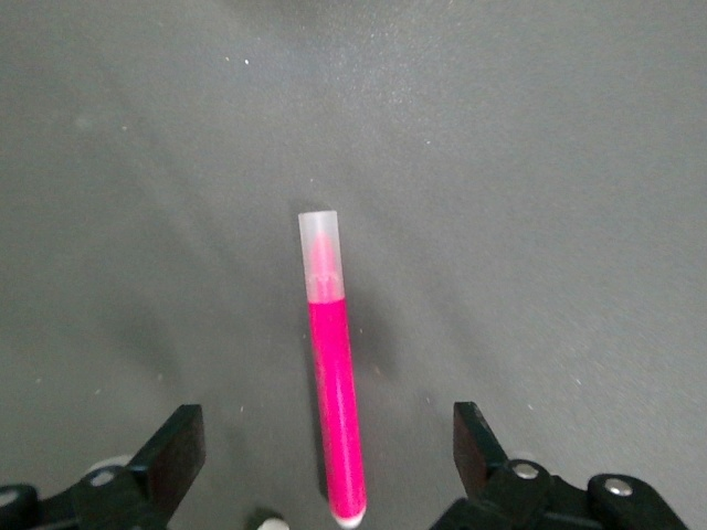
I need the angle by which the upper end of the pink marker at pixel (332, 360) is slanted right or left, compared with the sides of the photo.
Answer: 6° left.
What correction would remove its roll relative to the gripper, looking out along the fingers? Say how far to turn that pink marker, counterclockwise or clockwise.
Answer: Turn it 4° clockwise.
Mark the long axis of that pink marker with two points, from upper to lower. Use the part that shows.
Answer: (316, 211) and (350, 528)
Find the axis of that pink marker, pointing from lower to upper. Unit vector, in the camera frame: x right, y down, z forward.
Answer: (-0.10, -0.99, -0.07)
